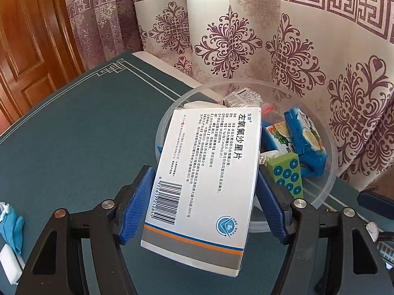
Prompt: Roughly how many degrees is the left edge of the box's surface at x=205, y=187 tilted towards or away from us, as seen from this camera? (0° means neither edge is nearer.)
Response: away by 21 degrees

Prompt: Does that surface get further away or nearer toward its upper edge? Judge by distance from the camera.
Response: further away

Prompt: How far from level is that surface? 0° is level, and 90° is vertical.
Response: 24 degrees

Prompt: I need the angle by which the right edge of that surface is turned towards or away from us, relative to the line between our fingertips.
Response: towards by 22 degrees

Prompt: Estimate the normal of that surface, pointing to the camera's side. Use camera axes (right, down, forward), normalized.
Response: x=-0.40, y=-0.34, z=-0.85

